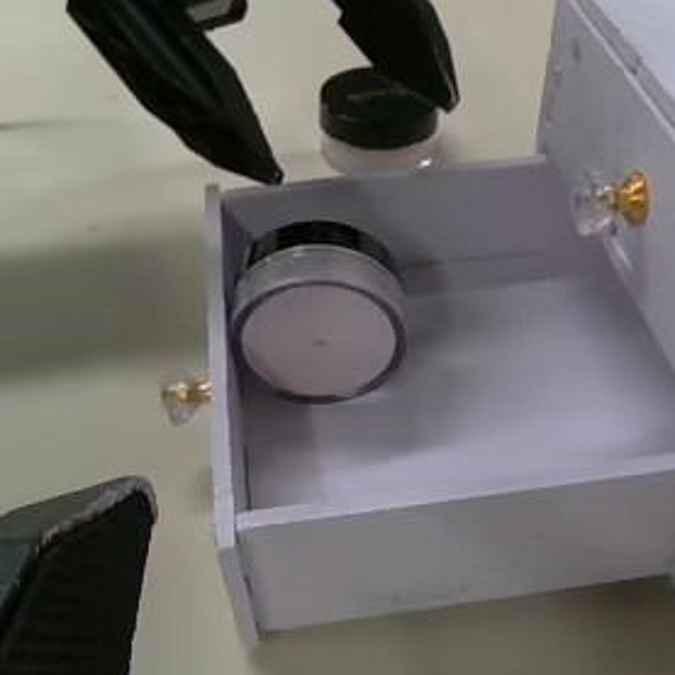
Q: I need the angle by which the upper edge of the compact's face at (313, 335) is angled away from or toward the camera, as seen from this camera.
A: 46 degrees toward the camera
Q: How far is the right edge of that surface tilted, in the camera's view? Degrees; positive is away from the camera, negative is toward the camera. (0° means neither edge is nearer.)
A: 1
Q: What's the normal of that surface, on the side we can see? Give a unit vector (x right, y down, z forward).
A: (0.03, 0.72, -0.70)
